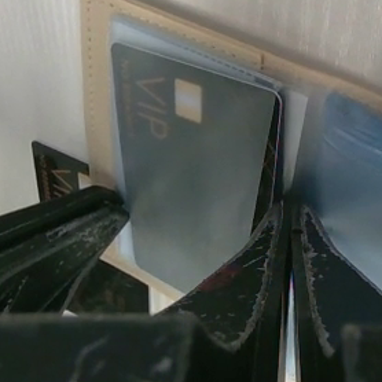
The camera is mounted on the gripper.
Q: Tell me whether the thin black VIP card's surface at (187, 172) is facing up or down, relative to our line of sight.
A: Down
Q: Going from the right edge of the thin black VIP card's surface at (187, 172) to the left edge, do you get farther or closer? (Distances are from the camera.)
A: Farther
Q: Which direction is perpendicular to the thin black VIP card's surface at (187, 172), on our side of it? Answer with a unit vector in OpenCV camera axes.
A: x=-0.63, y=0.44, z=-0.64
